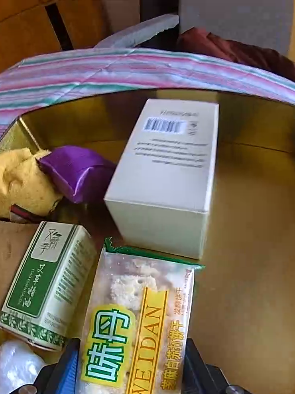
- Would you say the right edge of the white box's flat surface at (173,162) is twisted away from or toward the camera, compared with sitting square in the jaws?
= Toward
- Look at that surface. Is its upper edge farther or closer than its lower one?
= Farther
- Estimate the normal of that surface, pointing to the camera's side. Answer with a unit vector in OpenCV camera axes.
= x=-0.13, y=-0.60, z=-0.79
